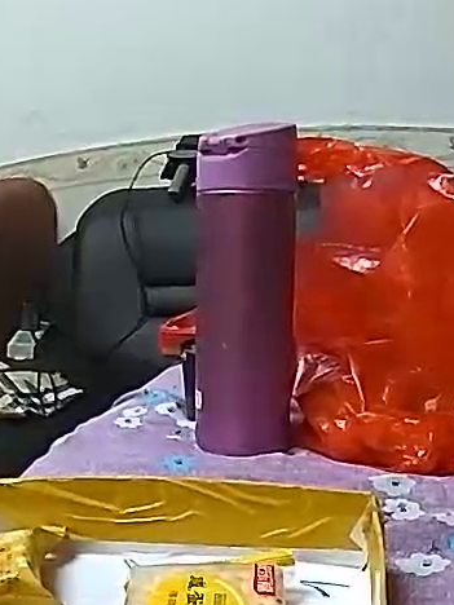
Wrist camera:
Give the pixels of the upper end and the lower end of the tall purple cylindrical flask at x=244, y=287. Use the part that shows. x=247, y=123 and x=242, y=454
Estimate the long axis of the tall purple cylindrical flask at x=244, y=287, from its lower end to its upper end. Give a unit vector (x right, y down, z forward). x=0.00, y=-1.00, z=-0.08
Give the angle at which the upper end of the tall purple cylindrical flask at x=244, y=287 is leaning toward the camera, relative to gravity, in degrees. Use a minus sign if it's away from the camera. -7
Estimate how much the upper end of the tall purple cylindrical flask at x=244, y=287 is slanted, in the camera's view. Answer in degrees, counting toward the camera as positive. 4
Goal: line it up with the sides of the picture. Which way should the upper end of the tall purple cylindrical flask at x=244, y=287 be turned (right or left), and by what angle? Turn it 1 deg left
